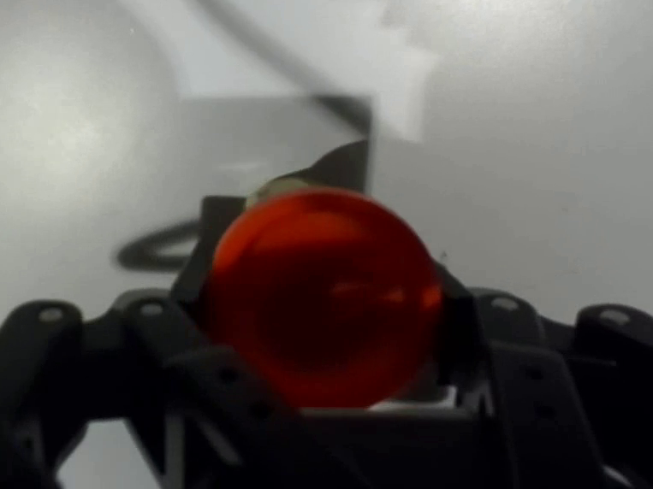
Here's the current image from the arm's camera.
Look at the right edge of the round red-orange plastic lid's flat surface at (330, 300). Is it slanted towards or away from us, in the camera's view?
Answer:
away
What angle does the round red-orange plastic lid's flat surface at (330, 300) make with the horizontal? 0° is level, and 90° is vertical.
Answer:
11 degrees
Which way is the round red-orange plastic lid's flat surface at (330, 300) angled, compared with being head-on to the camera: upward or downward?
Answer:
down
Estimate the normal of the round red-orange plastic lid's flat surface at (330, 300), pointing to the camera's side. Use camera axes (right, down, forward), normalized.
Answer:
(0.15, 0.10, -0.98)
